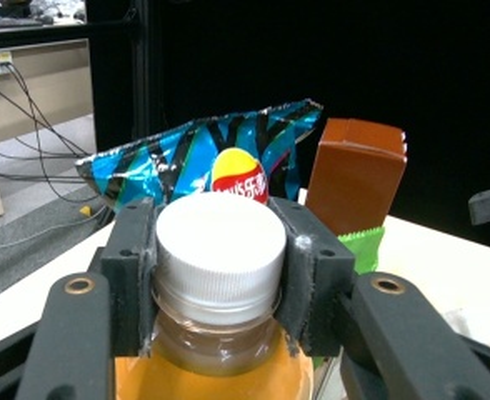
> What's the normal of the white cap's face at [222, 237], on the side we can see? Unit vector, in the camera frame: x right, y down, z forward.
x=0.12, y=-0.85, z=-0.52
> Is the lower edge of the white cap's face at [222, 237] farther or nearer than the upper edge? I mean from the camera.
Nearer
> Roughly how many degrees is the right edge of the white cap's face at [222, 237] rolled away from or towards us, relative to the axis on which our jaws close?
Away from us by 2°
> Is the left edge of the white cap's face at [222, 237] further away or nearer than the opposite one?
Nearer
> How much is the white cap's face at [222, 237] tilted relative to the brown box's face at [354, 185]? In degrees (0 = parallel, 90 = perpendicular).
89°
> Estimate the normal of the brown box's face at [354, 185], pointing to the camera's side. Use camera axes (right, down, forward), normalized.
x=-0.32, y=0.48, z=-0.82
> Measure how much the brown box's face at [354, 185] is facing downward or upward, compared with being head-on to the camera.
Downward by 27°
